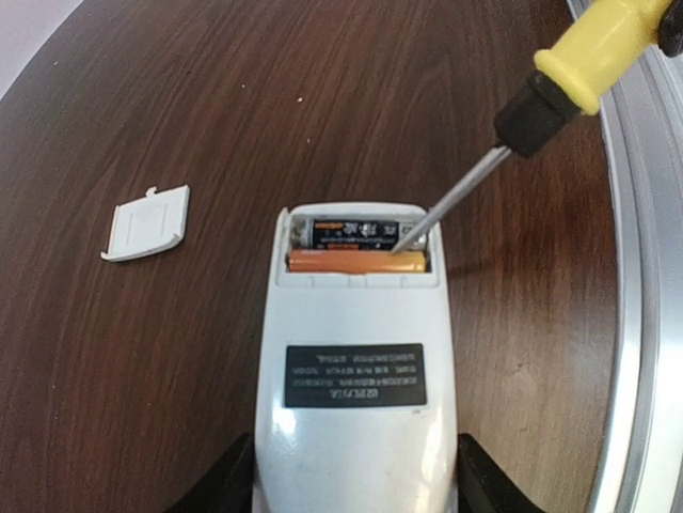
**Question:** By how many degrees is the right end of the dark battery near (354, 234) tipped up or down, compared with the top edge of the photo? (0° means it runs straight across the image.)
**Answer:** down by 1 degree

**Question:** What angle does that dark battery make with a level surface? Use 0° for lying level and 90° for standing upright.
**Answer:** 9 degrees

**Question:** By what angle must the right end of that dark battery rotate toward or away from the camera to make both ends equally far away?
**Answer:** 0 degrees

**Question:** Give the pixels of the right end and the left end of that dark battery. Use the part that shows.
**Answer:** (415, 235) and (292, 234)

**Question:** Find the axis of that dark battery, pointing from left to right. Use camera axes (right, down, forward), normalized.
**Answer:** [1.00, 0.01, -0.04]

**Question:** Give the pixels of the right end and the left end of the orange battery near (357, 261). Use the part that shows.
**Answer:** (425, 262) and (289, 260)

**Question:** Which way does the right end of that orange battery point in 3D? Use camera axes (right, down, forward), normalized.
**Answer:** [1.00, 0.02, -0.03]

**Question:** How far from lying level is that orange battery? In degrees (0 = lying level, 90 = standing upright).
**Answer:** 9 degrees

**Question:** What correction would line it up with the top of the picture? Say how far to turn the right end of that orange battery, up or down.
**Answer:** turn it up by 1 degree

